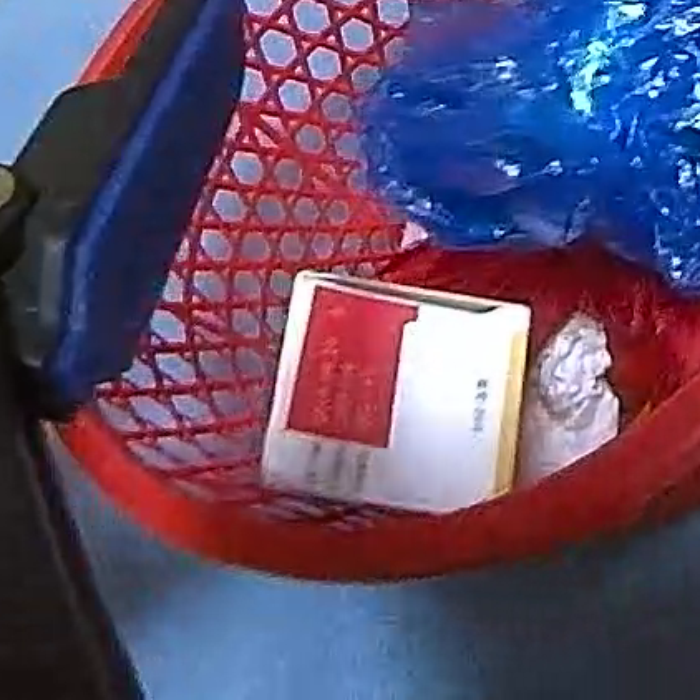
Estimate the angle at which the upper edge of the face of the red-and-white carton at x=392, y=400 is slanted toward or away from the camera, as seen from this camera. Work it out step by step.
Normal (right, down, forward): x=-0.13, y=-0.14, z=-0.98
Result: away by 5 degrees

